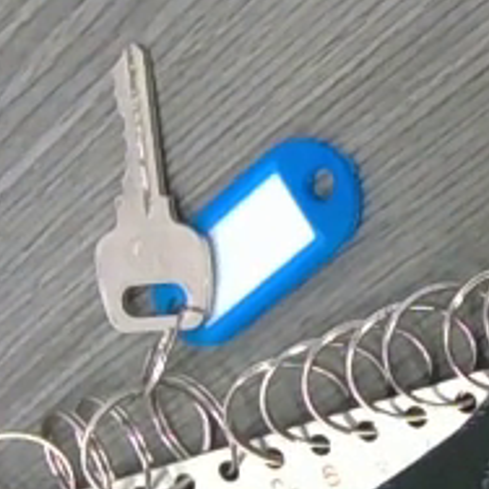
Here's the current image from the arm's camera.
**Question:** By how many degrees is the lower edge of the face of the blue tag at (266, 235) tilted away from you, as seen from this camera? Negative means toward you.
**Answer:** 7

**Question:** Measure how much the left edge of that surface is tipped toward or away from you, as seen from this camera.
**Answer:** 37° away.

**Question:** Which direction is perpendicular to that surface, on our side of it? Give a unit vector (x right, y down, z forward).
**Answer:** (-0.61, 0.10, -0.79)

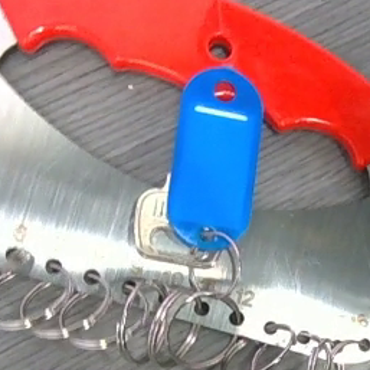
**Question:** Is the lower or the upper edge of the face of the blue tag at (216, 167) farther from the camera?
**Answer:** Upper.

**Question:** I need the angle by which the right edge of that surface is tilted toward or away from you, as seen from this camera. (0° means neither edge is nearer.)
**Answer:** 4° away.

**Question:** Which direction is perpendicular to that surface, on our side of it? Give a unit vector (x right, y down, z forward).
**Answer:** (0.01, -0.24, -0.97)

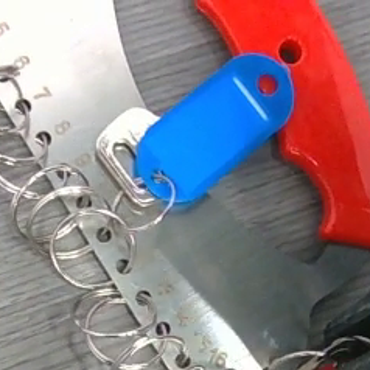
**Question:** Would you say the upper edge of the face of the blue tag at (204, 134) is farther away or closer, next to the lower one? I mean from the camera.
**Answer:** Farther away.

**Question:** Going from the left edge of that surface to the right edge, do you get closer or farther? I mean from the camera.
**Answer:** Farther.

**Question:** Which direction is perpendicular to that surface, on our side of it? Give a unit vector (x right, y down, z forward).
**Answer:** (0.20, -0.25, -0.95)

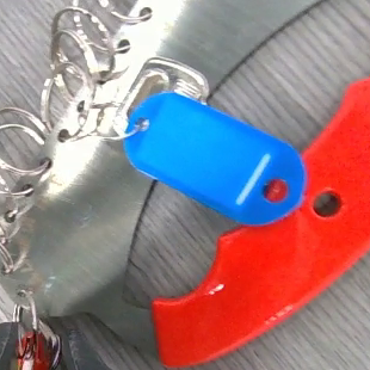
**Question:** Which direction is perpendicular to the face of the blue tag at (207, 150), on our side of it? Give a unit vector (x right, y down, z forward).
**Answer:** (-0.15, -0.14, -0.98)

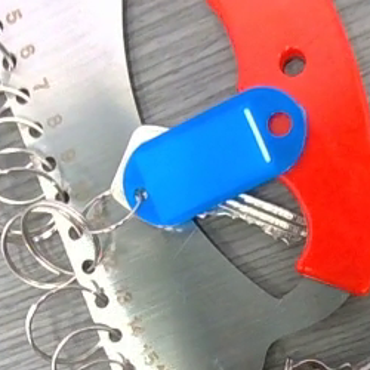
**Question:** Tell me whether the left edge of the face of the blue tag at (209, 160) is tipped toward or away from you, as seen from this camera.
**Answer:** Away.

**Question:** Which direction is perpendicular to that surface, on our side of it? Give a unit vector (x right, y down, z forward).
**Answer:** (-0.20, -0.05, -0.98)

